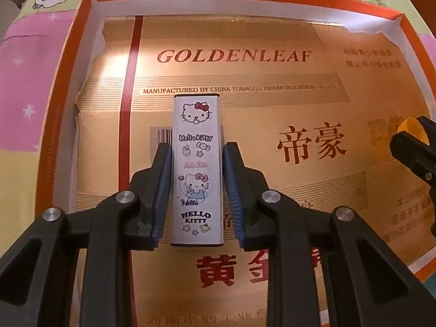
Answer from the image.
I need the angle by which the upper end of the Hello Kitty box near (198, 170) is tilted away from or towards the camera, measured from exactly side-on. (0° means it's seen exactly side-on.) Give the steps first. Ends: upper (198, 93); lower (197, 246)
Axis, lower to upper (right, down, forward): [-0.02, -0.99, 0.15]
Result: Away by 8°.
